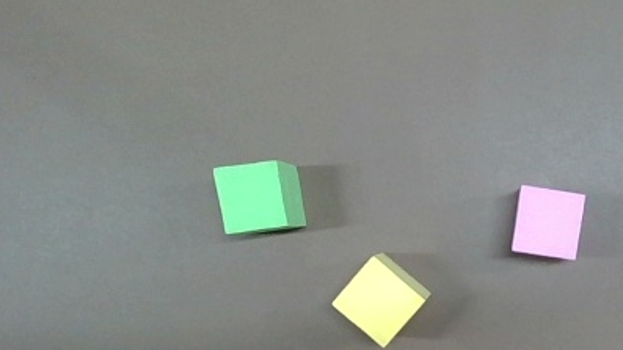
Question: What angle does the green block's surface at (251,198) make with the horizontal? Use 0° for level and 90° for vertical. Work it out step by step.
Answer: Normal (right, down, forward): (-0.30, -0.04, -0.95)
Up: (-0.30, -0.05, -0.95)
Result: 1 degree

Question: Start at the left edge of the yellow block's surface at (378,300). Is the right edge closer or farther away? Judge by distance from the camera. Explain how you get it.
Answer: Normal (right, down, forward): (-0.35, -0.08, -0.94)
Result: Closer

